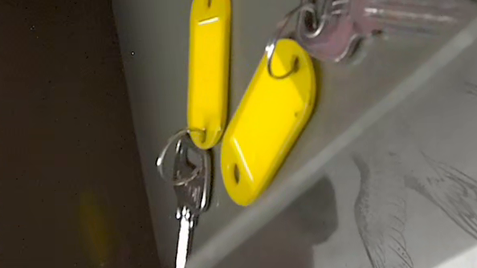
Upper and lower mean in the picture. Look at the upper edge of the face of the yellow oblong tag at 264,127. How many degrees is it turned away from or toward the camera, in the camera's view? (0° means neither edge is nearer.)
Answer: Toward by 8°.
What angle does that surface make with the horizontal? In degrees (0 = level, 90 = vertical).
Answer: 7°.
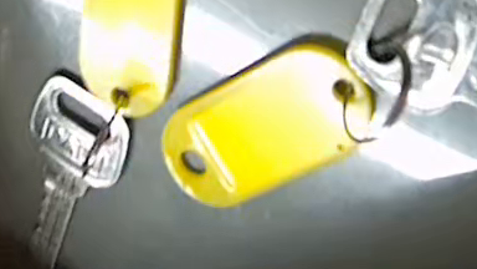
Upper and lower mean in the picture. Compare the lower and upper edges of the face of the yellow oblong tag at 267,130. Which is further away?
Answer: Lower.
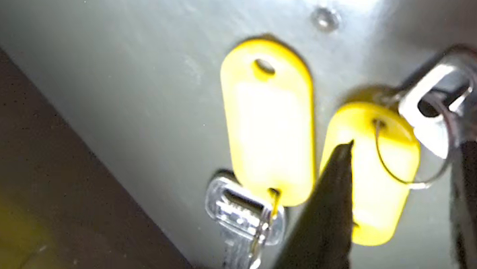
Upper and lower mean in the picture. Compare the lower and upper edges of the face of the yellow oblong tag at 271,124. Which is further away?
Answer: Lower.
